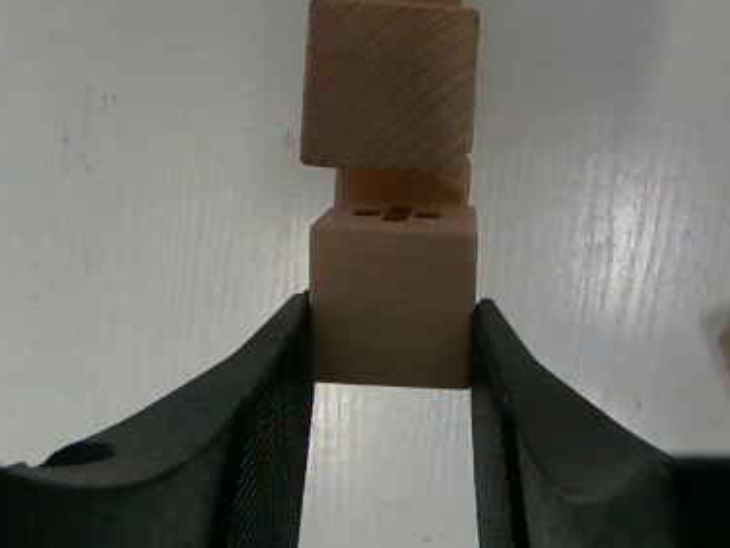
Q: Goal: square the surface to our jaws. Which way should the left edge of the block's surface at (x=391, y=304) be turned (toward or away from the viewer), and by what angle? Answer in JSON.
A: {"turn": "none", "degrees": 0}
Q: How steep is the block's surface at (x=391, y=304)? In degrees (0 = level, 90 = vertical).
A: 5°
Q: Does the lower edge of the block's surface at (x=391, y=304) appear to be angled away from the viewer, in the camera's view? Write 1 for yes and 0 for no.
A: 1
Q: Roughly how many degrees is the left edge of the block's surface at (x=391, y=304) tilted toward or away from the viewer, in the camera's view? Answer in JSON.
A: {"direction": "away", "degrees": 3}
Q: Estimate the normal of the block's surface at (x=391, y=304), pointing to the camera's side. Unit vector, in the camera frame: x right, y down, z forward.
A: (-0.08, 0.19, -0.98)
